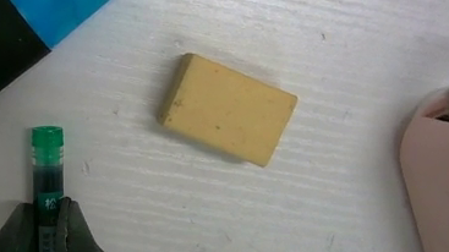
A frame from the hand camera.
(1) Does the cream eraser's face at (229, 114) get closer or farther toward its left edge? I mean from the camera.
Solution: Closer
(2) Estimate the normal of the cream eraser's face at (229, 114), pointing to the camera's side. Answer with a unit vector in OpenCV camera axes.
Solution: (0.26, 0.19, -0.95)
